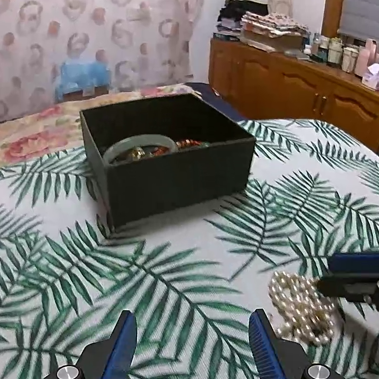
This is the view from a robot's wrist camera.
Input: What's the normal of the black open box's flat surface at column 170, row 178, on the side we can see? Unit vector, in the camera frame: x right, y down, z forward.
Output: [0.43, 0.57, -0.70]
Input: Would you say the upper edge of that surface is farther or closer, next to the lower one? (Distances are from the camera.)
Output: Closer
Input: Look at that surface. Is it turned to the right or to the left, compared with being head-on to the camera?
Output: To the right
